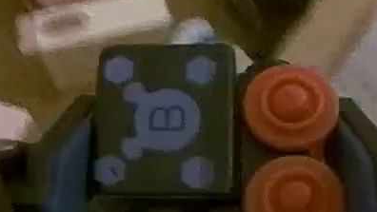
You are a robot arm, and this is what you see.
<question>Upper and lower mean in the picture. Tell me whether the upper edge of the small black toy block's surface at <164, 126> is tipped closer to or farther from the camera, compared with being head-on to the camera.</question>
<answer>Farther</answer>
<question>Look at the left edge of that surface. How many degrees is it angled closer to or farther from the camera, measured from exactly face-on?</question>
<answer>Farther by 6°</answer>
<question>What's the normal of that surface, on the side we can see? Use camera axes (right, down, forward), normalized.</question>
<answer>[-0.07, -0.38, -0.92]</answer>
